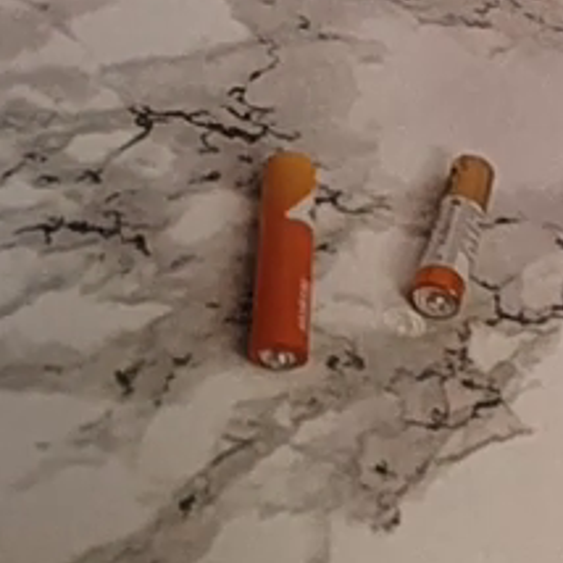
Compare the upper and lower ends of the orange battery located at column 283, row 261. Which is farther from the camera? Upper
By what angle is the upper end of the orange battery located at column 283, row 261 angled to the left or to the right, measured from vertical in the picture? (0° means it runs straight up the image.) Right by 2 degrees
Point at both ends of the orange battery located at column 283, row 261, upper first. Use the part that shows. column 287, row 153 and column 279, row 369
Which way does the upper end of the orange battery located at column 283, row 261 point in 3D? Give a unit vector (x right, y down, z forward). [0.04, -0.86, 0.52]
